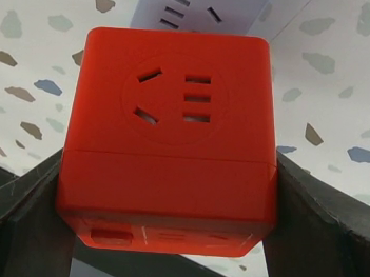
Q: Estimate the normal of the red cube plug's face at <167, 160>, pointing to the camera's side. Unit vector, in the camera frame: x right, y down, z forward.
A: (0.06, -0.34, -0.94)
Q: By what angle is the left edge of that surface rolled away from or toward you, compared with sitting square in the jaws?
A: Toward me by 2°
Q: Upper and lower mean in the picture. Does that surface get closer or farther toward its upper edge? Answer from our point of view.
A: Farther
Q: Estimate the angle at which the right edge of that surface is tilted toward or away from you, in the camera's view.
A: Away from me by 1°
